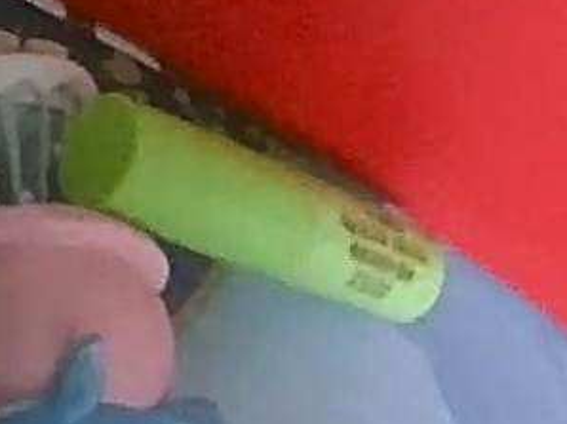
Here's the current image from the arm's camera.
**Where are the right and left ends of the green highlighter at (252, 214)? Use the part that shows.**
(441, 294) and (60, 137)

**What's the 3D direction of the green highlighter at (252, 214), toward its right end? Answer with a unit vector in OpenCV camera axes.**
[0.64, 0.26, 0.73]

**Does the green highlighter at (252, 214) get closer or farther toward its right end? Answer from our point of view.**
farther

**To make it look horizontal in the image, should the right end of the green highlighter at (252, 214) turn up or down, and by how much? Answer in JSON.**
{"turn": "up", "degrees": 22}

